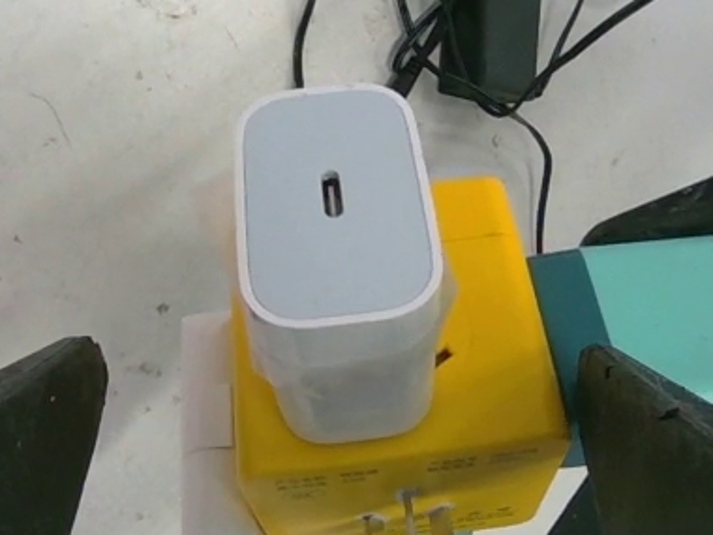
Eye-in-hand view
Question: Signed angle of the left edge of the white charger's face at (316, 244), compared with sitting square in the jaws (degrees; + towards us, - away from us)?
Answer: -2

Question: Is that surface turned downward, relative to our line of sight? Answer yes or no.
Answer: No

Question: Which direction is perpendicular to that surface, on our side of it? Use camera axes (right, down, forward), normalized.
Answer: x=-0.06, y=-0.45, z=-0.89

